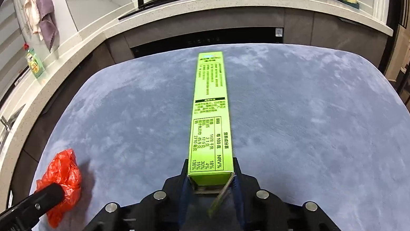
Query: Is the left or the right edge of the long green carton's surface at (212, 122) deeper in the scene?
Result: Left
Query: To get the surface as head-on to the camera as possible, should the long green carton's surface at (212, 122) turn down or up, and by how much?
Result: Turn it down by 39°
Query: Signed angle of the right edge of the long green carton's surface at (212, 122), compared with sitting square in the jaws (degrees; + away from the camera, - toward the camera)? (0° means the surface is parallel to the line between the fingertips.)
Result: -8
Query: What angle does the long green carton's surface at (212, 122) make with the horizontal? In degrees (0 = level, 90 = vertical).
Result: 0°
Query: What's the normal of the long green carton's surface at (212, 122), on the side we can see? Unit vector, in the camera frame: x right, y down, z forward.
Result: (-0.17, -0.66, -0.73)
